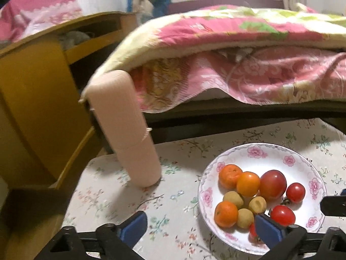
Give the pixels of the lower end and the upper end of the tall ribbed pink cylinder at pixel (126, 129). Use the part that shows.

(152, 184) and (104, 74)

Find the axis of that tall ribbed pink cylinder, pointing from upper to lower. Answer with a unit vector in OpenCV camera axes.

x=0.22, y=0.80, z=0.56

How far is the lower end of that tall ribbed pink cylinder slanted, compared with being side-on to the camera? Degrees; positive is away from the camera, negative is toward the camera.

33

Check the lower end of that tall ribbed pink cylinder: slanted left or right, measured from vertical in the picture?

right

